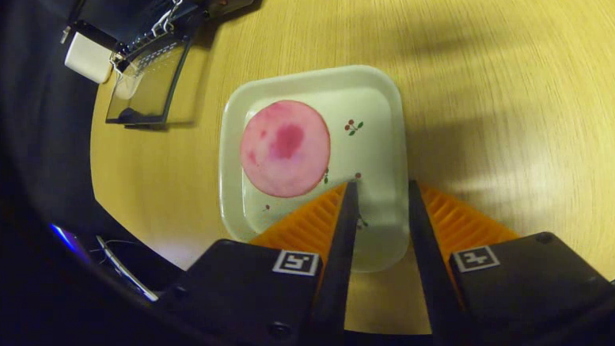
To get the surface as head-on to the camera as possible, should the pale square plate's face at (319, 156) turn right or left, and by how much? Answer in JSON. {"turn": "right", "degrees": 26}
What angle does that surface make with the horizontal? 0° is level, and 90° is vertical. 2°
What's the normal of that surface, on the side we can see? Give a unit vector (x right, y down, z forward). x=-0.49, y=0.03, z=-0.87
